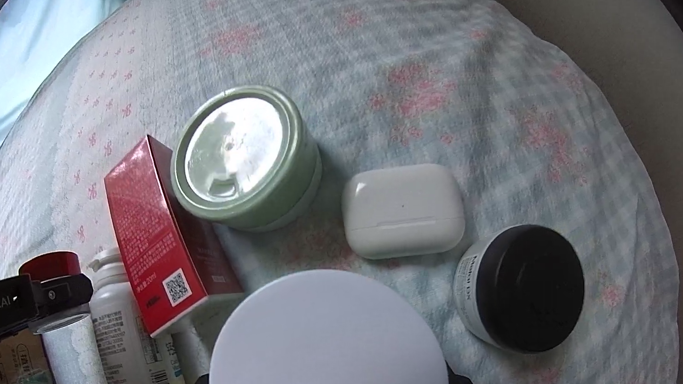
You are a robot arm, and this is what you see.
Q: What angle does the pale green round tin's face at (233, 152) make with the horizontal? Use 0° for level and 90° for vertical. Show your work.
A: Normal (right, down, forward): x=-0.15, y=-0.28, z=-0.95
Up: x=-0.09, y=-0.34, z=-0.94
Result: 5°
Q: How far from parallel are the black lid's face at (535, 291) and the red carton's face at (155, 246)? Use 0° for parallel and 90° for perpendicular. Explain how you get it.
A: Normal (right, down, forward): x=-0.17, y=-0.28, z=-0.95
Other normal: x=-0.07, y=-0.32, z=-0.95
Result: 6°
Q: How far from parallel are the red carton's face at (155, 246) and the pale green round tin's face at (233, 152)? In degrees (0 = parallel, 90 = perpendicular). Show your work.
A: Normal (right, down, forward): x=-0.07, y=-0.32, z=-0.95
Other normal: x=-0.15, y=-0.28, z=-0.95
Result: 5°
